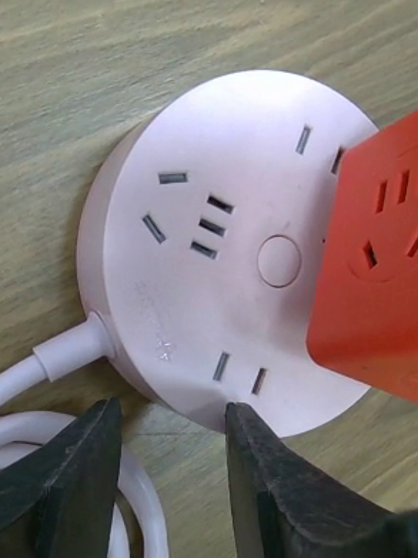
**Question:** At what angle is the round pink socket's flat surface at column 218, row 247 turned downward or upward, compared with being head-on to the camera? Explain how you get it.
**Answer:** Normal (right, down, forward): [0.40, -0.01, -0.92]
Result: upward by 4°

